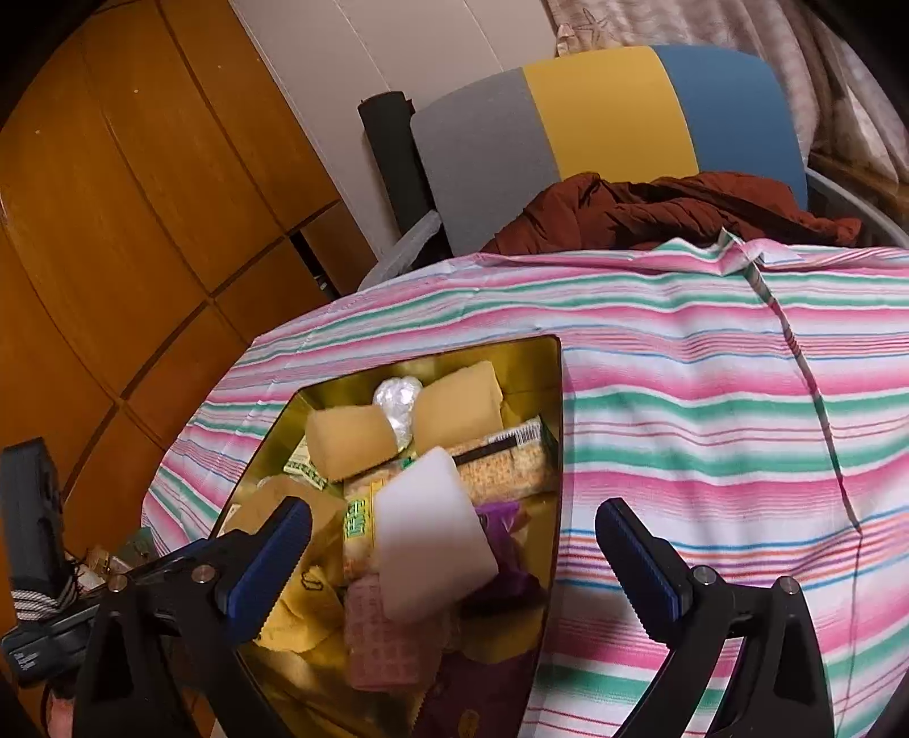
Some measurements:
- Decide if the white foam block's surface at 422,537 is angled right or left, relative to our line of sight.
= Left
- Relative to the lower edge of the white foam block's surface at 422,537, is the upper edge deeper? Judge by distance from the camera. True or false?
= True
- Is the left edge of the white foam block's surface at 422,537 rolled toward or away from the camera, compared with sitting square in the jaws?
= Away from the camera
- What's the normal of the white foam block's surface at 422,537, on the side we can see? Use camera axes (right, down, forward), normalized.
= x=-0.54, y=-0.71, z=-0.46
